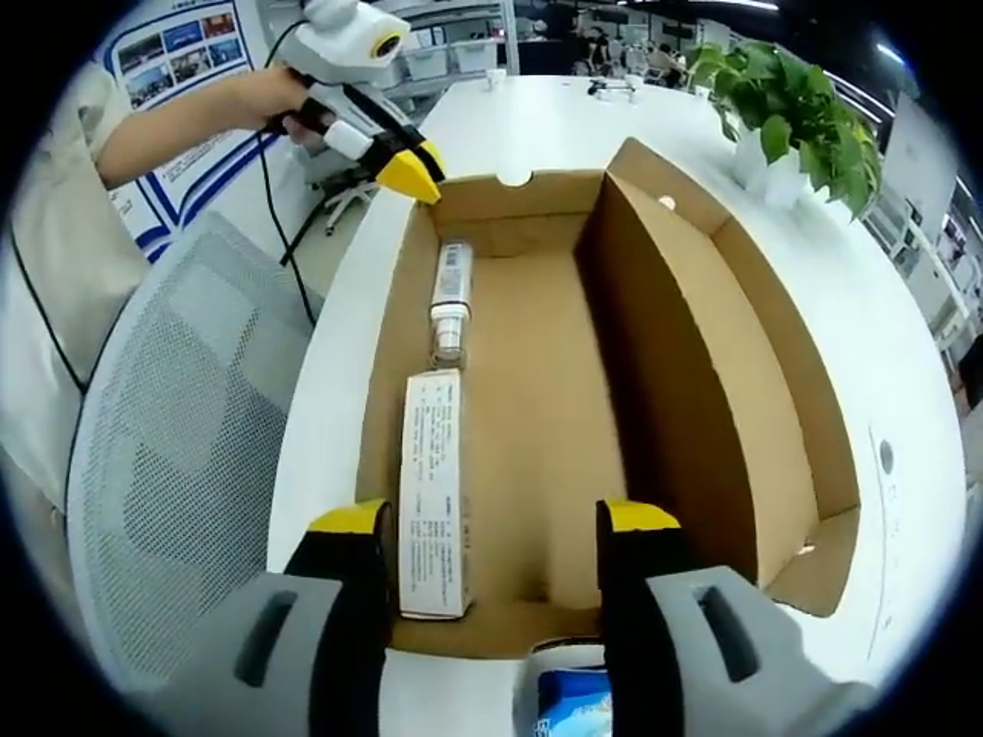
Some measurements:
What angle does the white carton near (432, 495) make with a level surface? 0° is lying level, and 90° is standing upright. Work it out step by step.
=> Ends: lower (438, 618); upper (434, 369)
Axis, upper to lower (right, down, forward): (0.06, 0.86, -0.51)
Up: (-0.11, -0.51, -0.85)
Result: 0°
